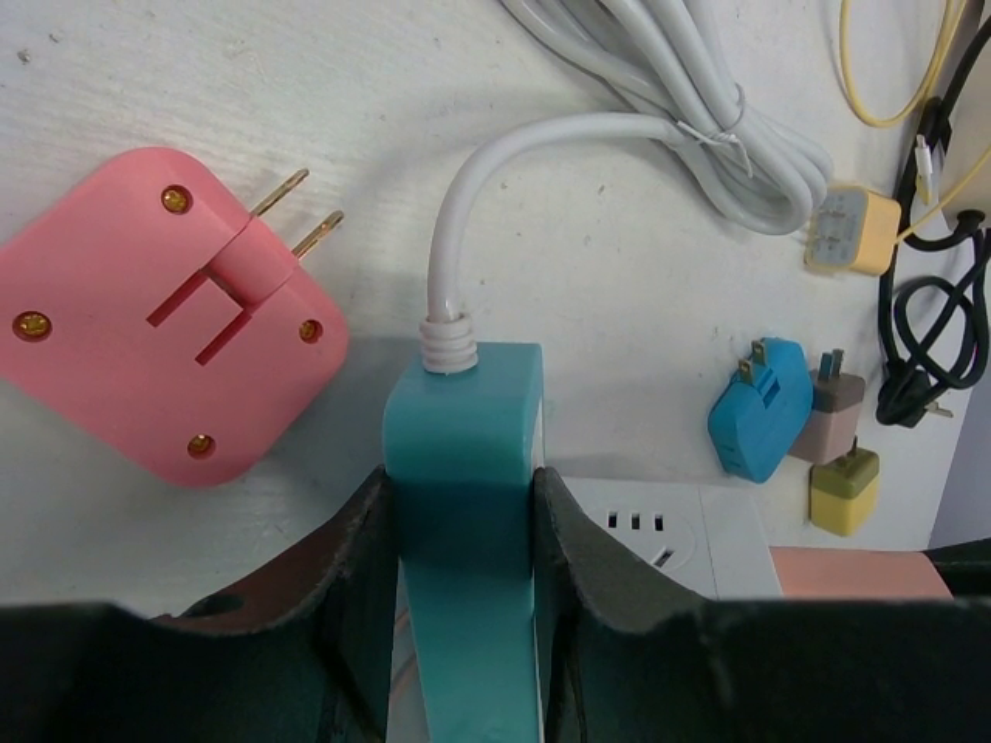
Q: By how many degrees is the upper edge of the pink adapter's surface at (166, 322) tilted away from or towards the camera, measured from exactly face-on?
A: 8° towards the camera.
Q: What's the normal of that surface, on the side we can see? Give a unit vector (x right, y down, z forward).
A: [0.57, 0.20, -0.80]
